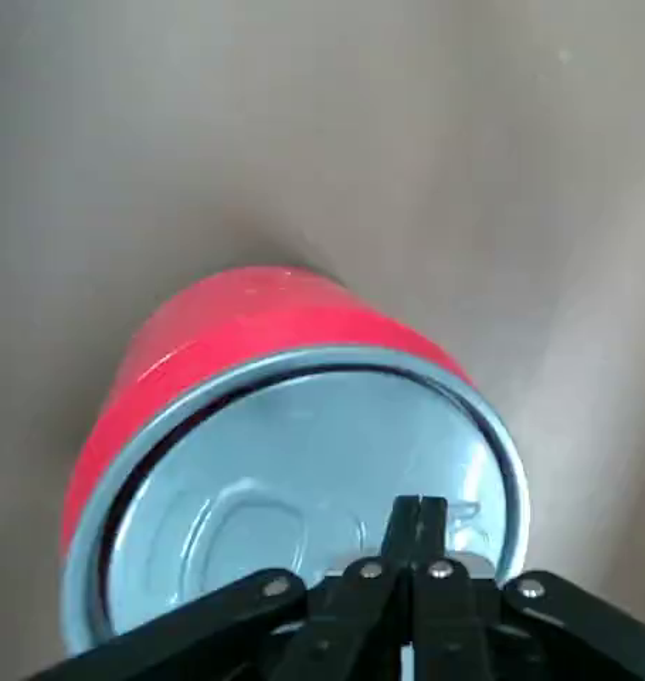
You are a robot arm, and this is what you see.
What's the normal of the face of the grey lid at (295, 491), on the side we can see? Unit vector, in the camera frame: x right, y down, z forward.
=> [0.15, 0.17, -0.97]
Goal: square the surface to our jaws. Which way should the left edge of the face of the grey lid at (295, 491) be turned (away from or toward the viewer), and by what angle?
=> turn it away from the viewer by 23°
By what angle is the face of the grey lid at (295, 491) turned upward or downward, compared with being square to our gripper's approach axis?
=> down by 4°
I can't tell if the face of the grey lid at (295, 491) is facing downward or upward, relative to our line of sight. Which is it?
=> down
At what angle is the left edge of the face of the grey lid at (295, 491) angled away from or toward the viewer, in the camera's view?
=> toward by 8°
